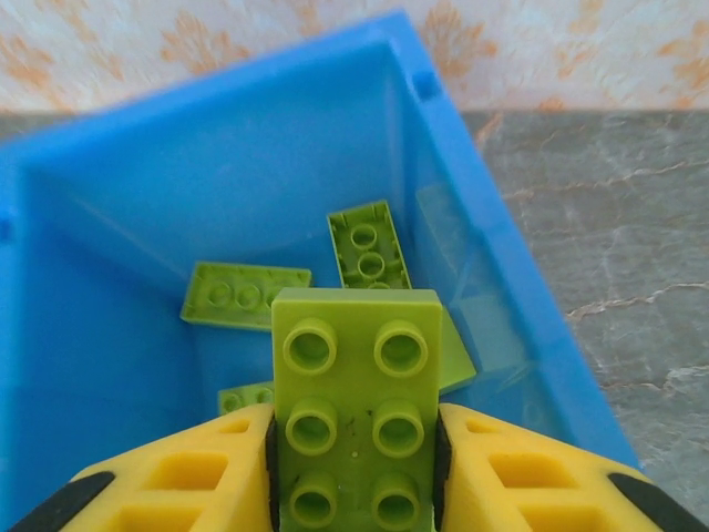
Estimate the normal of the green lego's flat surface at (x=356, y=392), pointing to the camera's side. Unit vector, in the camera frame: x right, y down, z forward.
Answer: (-0.02, 0.12, -0.99)
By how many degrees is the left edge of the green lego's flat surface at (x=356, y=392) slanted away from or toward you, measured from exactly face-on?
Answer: 1 deg away from me
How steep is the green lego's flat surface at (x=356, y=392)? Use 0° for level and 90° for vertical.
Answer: 30 deg
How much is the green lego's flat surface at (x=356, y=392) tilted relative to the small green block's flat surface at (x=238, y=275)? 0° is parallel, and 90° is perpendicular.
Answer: 27 deg
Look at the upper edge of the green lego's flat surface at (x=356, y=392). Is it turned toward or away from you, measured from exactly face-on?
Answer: Toward me
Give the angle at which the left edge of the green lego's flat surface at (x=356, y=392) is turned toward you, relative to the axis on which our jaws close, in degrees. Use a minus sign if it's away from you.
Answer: -1
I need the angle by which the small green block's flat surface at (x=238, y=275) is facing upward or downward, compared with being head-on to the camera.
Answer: 19 deg upward
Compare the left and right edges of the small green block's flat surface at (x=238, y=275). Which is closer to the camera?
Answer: The right edge
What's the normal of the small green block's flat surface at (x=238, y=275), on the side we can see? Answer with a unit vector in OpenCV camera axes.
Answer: (-0.14, -0.33, -0.94)
